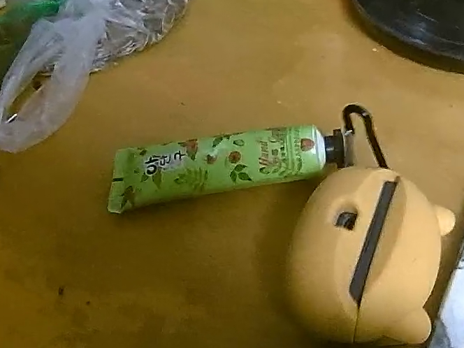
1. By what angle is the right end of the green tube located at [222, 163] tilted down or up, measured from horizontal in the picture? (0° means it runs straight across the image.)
9 degrees up
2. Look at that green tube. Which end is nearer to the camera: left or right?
The right end
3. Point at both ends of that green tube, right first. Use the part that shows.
[342, 147] and [102, 184]
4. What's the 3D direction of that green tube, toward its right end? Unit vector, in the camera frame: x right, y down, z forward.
(0.97, -0.13, -0.22)
